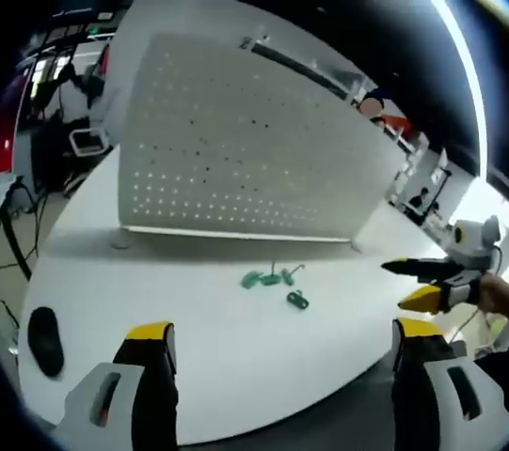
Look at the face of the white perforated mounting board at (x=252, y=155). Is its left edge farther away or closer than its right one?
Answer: Closer.
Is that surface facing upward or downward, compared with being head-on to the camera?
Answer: Down.
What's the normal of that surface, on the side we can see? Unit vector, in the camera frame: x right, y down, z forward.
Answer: [0.31, 0.61, -0.73]
